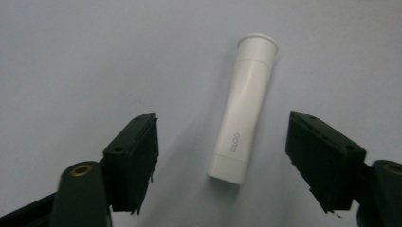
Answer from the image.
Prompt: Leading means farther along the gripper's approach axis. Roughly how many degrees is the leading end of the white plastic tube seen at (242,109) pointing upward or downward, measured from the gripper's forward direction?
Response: Upward by 57 degrees.

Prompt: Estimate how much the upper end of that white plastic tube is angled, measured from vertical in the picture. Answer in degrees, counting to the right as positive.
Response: 14

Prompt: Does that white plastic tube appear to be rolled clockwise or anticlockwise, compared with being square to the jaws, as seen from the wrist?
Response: Clockwise.

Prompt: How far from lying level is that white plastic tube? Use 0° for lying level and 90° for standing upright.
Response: 2 degrees.

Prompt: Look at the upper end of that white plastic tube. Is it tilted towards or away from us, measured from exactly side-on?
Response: Away from us.

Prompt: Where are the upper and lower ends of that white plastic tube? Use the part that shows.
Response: (261,34) and (225,180)

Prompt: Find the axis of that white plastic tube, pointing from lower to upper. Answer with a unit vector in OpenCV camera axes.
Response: x=0.28, y=-0.92, z=0.26

